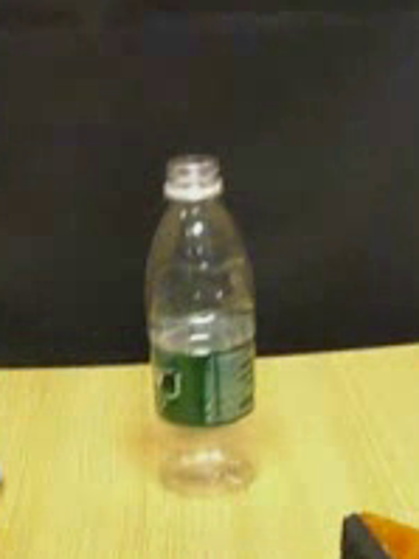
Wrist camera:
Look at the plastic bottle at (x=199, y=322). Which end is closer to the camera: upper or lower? Upper.
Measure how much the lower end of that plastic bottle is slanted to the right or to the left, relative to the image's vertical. Right by 3 degrees.
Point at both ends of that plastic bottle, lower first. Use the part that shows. (x=205, y=488) and (x=189, y=155)
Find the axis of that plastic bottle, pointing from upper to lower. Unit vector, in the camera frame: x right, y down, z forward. [0.05, 0.97, 0.22]
